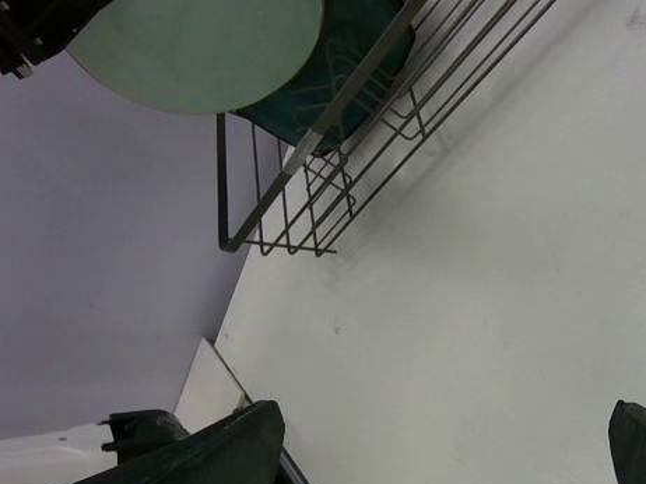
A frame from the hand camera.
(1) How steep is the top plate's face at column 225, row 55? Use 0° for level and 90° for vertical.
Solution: 81°
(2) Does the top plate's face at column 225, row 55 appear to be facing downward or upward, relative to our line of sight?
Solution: down
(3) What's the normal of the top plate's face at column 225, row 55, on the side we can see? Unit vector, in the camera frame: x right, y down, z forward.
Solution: x=0.04, y=0.59, z=-0.81
